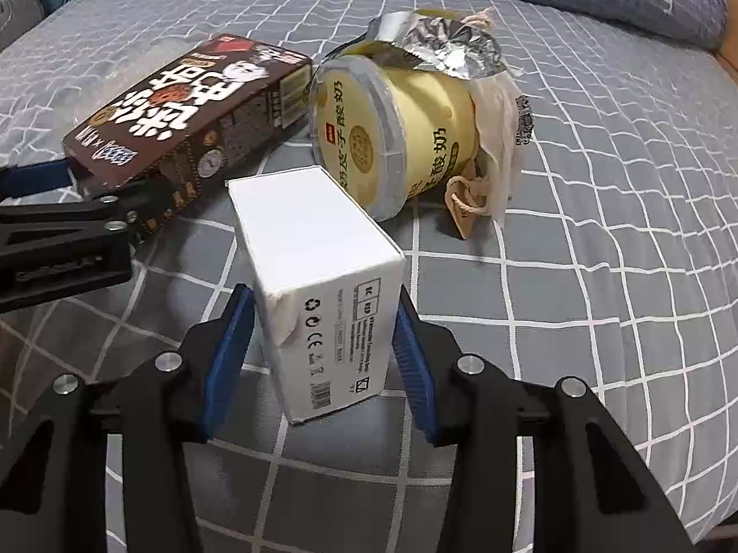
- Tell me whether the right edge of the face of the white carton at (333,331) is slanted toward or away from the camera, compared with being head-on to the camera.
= Away from the camera
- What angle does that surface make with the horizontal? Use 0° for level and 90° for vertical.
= 69°
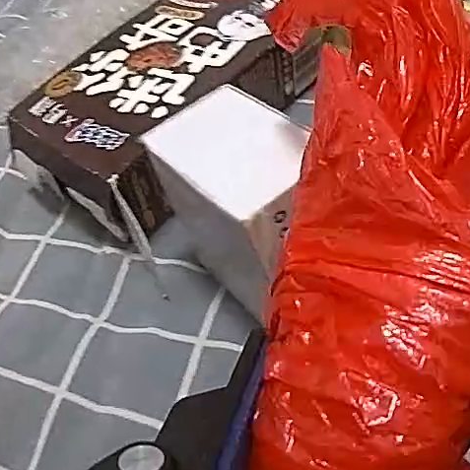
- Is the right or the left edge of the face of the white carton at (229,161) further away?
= The left edge
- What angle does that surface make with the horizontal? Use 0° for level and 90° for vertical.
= 8°
